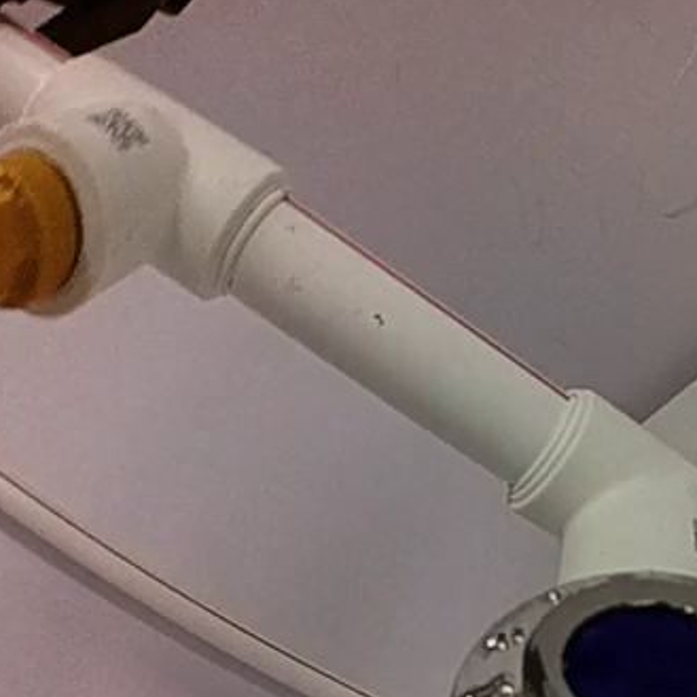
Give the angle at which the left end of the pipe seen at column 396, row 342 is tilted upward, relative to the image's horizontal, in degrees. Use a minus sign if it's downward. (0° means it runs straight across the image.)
35
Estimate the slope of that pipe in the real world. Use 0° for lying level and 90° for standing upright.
87 degrees.
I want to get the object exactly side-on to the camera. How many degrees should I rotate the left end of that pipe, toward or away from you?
Turn it toward me by 2 degrees.
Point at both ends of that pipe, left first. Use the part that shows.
column 249, row 238 and column 544, row 446
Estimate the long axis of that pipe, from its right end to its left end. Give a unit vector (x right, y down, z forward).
[-0.82, -0.57, 0.08]
